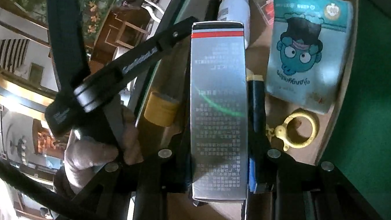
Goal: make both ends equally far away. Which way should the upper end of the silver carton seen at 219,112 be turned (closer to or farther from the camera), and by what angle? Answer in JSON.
{"turn": "closer", "degrees": 3}

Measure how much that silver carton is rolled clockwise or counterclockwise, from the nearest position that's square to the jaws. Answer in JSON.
{"direction": "CCW", "degrees": 3}

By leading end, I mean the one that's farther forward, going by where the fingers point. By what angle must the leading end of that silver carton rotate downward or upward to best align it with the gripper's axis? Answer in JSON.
{"turn": "down", "degrees": 61}

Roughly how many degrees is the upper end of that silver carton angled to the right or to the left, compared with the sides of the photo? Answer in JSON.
{"direction": "left", "degrees": 2}

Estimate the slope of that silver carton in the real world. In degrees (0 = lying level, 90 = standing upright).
9°

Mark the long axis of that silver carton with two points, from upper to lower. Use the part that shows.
215,21 and 222,202

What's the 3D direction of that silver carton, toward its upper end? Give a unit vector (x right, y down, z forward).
[-0.02, -1.00, 0.06]

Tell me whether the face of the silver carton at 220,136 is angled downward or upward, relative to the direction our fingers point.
up

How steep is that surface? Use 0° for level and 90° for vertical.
40°

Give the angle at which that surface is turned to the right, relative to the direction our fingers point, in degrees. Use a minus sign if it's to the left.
-3

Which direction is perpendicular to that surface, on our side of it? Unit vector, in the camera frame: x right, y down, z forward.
[-0.16, -0.08, -0.98]

